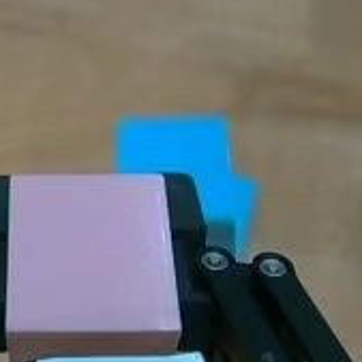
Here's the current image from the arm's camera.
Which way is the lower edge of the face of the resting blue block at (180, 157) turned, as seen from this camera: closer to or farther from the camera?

closer

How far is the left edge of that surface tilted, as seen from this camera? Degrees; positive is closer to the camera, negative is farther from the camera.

-4

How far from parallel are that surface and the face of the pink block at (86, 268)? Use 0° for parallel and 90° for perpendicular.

18 deg

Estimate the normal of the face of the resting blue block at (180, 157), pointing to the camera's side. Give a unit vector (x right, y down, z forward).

x=-0.06, y=-0.44, z=-0.89

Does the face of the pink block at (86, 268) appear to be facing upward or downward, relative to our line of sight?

up

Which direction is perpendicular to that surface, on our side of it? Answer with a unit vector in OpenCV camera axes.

x=0.06, y=-0.68, z=-0.73

